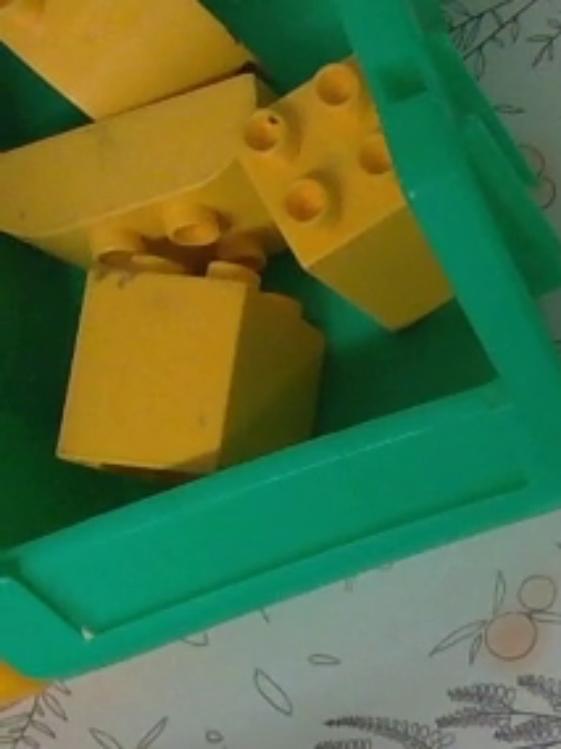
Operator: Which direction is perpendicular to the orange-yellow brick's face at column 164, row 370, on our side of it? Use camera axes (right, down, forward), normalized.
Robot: (-0.45, -0.28, -0.85)
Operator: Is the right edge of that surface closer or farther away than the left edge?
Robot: Closer.
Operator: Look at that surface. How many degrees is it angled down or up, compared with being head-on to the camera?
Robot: Up by 19°.
